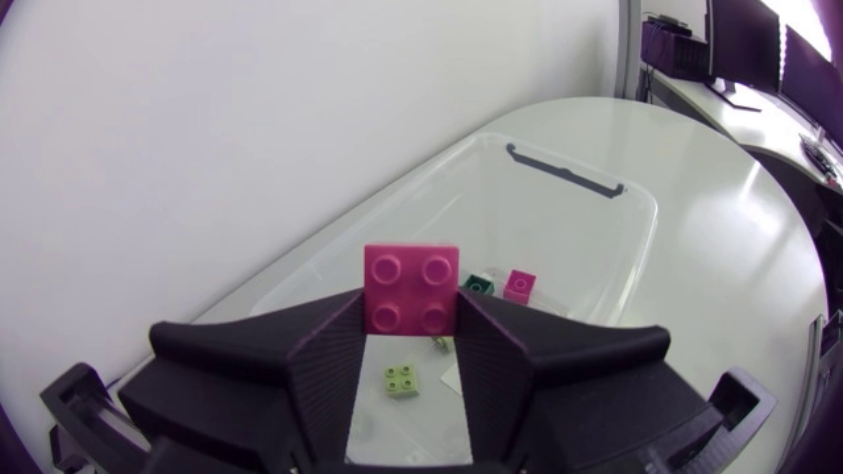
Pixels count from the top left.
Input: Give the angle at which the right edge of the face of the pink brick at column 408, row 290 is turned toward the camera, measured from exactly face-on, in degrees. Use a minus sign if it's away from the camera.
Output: -1
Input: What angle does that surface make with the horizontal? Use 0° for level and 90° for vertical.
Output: 47 deg.
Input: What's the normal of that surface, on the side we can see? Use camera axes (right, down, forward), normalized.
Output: x=0.05, y=0.06, z=-1.00
